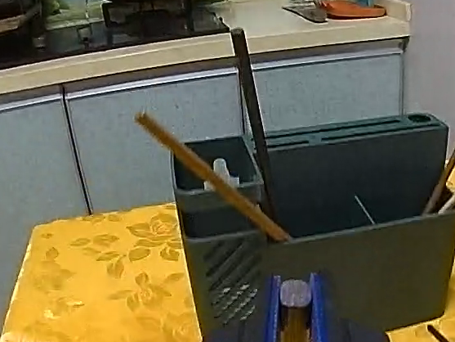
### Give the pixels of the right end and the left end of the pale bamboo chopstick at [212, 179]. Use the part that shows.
[287, 243] and [138, 113]

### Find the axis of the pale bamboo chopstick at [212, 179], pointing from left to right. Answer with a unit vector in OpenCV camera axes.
[0.56, 0.51, 0.65]

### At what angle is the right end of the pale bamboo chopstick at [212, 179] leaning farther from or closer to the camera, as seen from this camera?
42 degrees farther

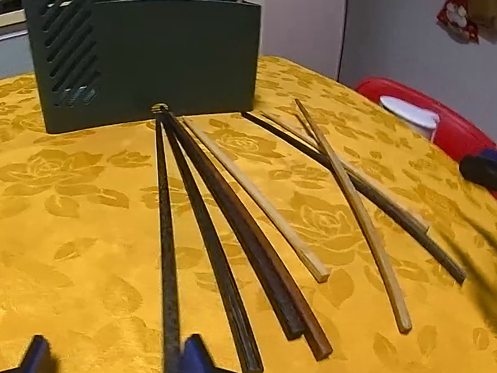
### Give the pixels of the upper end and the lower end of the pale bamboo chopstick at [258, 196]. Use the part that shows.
[183, 118] and [325, 281]

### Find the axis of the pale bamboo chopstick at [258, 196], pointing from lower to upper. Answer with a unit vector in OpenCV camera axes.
[-0.48, -0.53, 0.70]

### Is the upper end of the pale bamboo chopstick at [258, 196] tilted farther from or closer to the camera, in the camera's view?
Farther

